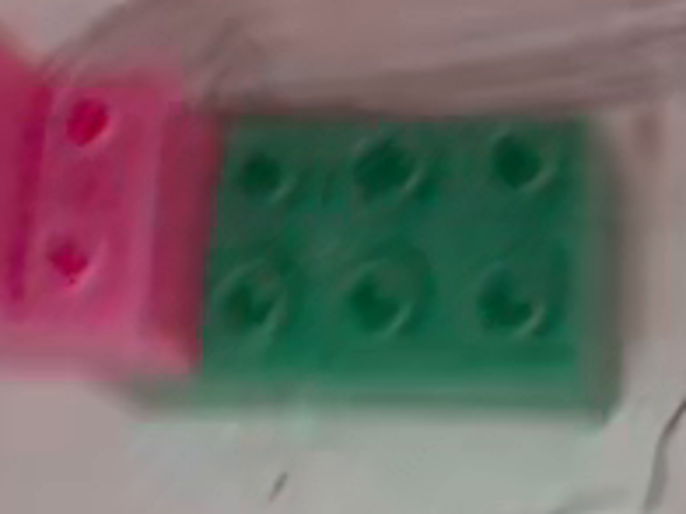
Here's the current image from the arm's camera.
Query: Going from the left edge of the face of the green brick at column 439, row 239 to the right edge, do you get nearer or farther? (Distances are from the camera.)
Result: nearer
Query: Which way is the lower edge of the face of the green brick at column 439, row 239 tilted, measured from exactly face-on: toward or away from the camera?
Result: toward
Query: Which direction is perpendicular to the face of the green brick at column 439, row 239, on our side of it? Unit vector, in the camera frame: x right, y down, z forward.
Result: [-0.32, -0.23, -0.92]
